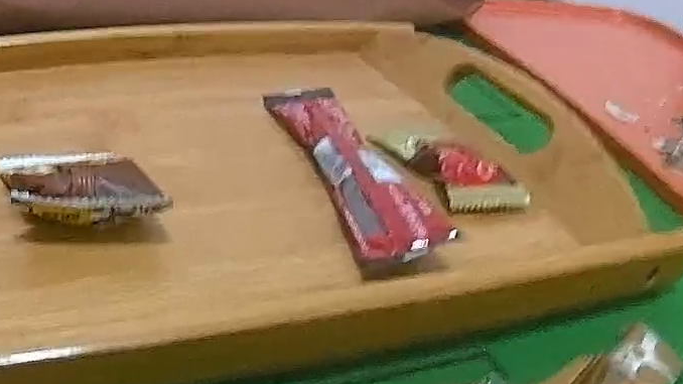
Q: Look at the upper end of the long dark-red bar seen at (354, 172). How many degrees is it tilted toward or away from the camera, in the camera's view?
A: 56 deg away from the camera.
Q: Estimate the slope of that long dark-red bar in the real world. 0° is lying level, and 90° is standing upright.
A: 2 deg.
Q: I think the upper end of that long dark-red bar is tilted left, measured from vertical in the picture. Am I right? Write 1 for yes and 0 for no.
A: 1
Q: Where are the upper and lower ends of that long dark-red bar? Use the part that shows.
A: (286, 81) and (419, 265)
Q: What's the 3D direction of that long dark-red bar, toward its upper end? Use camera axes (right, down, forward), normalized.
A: [-0.33, -0.49, 0.81]
